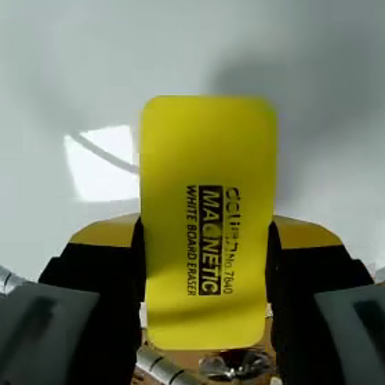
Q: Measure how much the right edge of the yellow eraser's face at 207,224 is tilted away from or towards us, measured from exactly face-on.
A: Away by 3 degrees
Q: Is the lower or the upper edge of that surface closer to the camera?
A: Upper
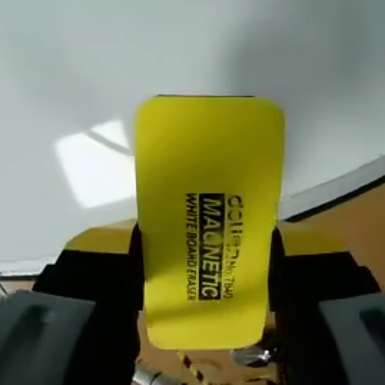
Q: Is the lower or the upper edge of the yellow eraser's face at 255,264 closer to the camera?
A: Upper
